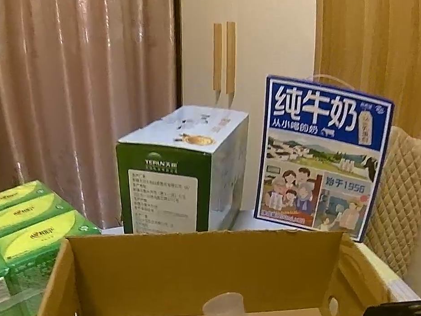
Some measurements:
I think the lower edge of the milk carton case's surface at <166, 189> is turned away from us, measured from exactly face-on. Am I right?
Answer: yes
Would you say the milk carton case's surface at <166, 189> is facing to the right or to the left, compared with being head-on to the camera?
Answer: left
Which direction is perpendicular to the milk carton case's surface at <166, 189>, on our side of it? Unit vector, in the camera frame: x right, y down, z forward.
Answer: [-0.26, 0.29, -0.92]
